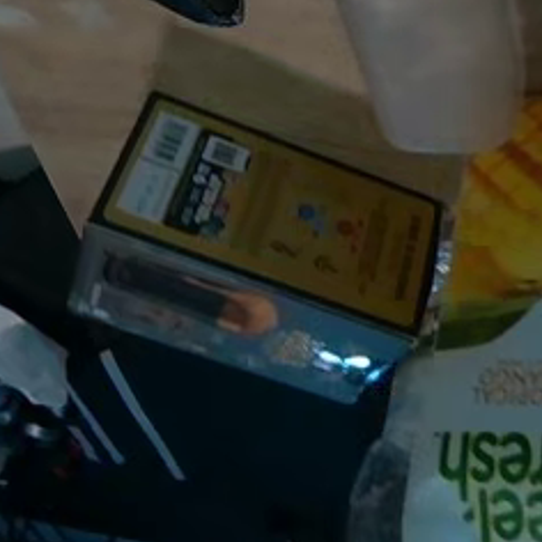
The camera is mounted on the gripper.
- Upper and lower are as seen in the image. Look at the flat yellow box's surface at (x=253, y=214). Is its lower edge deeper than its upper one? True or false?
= false
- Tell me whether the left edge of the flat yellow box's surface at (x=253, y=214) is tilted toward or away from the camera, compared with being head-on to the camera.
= toward
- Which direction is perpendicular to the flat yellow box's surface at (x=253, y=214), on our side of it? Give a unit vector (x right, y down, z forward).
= [0.26, -0.36, -0.89]
